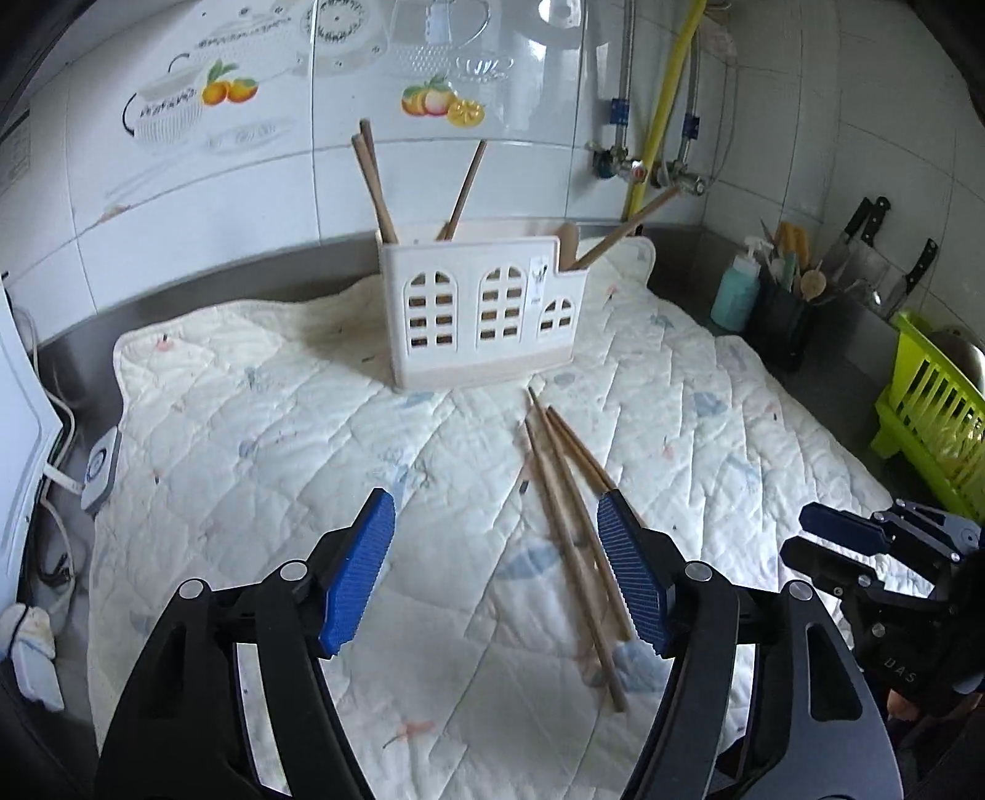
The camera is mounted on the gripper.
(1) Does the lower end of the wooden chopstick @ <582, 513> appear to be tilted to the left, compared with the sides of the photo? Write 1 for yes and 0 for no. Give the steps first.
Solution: Ends: lower <631, 639>; upper <530, 386>
Result: 0
